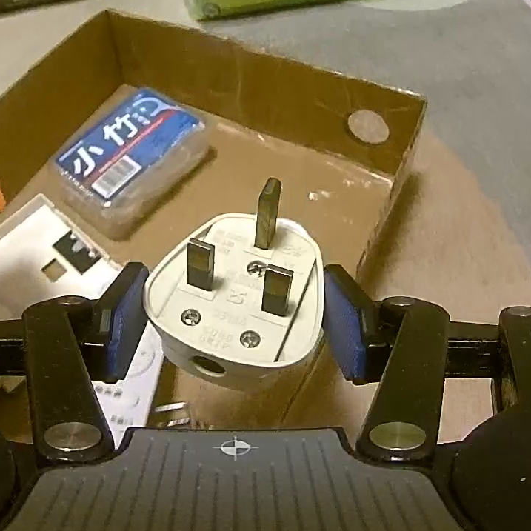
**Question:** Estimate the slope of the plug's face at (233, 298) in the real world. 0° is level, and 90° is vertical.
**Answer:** 13°

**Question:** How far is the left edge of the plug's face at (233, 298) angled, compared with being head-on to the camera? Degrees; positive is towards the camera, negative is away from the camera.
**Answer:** 5

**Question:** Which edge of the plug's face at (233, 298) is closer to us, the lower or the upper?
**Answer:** lower

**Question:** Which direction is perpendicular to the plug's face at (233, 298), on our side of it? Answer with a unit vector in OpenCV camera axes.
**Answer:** [0.11, -0.66, -0.74]

